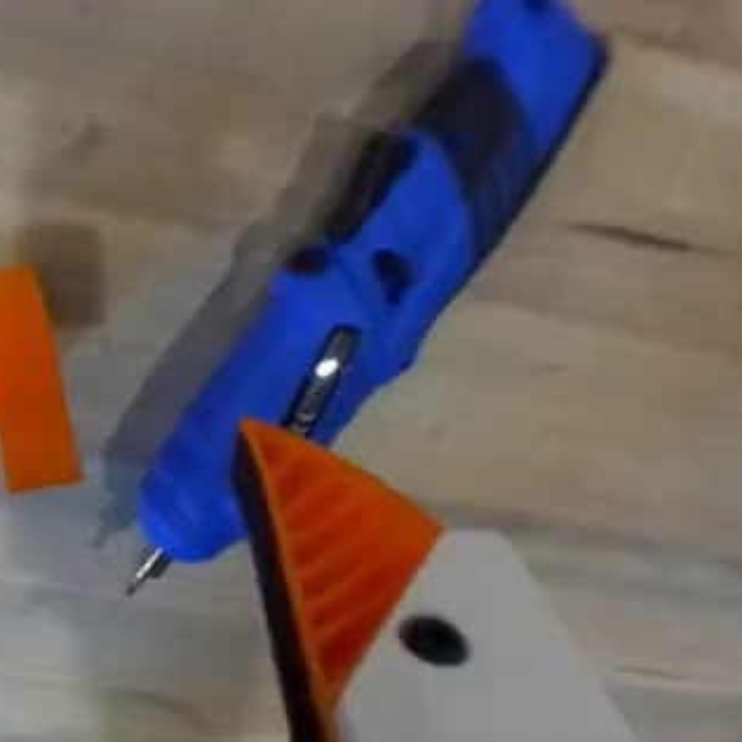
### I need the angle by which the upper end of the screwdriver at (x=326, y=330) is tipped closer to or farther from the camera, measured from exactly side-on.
6 degrees farther

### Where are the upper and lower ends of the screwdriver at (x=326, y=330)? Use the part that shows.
(x=590, y=18) and (x=113, y=581)

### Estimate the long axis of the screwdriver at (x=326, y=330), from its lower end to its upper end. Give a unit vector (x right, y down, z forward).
(0.63, -0.78, 0.09)

